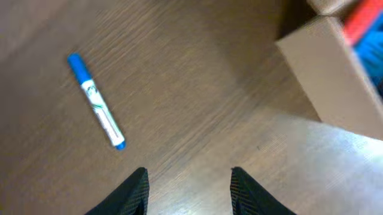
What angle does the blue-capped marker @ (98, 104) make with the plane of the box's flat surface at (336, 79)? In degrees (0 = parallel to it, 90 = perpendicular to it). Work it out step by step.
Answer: Ends: upper (71, 54); lower (122, 149)
Axis, lower to upper (right, down, forward): (-0.44, -0.89, -0.09)
Other normal: (-0.85, 0.52, 0.09)
Result: 6°.
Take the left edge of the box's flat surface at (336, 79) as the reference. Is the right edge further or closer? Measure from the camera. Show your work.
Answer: Normal (right, down, forward): (-0.85, 0.52, 0.09)
Result: Closer.
